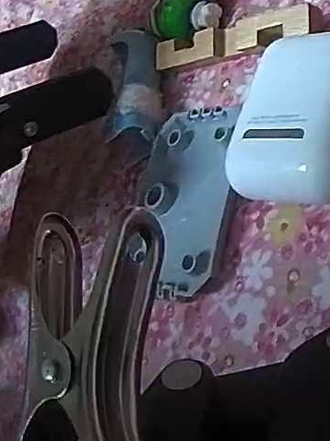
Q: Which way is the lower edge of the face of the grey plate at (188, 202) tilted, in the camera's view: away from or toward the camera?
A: toward
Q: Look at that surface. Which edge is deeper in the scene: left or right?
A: left
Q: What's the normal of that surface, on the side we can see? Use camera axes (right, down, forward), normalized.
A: (-0.69, -0.38, -0.61)
